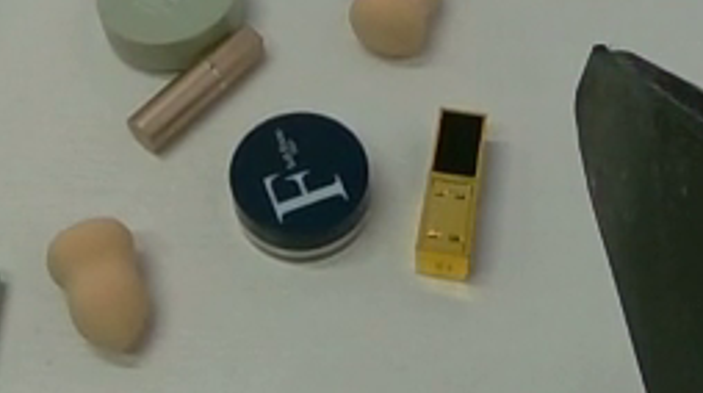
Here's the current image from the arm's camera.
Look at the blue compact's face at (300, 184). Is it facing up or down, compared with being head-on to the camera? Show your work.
Normal (right, down, forward): (-0.05, -0.48, -0.87)
Result: Up
